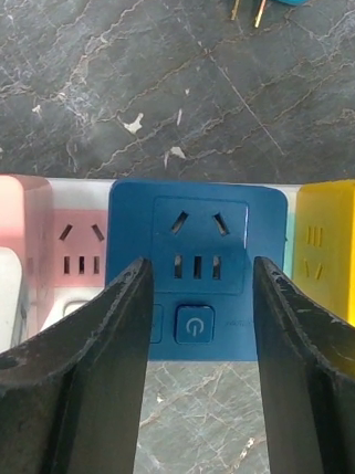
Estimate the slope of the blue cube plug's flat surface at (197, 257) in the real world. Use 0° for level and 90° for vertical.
1°
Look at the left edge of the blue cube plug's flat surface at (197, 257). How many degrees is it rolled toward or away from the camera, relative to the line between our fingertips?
9° toward
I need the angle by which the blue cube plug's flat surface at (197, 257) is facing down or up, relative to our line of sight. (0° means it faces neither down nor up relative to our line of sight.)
10° down
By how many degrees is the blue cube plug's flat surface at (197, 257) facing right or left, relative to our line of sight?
8° right
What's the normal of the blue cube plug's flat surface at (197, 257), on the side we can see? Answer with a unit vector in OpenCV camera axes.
(0.10, 0.14, -0.99)
